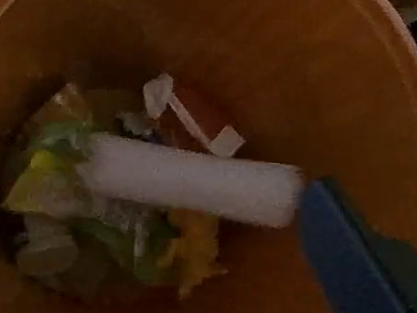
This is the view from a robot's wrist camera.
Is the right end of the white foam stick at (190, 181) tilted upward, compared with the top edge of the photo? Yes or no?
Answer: no
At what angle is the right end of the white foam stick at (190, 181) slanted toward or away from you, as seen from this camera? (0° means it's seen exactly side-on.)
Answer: toward by 1°
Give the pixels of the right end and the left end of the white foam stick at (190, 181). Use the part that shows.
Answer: (300, 199) and (80, 159)
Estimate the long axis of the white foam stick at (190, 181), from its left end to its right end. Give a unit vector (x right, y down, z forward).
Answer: x=0.98, y=0.18, z=0.01
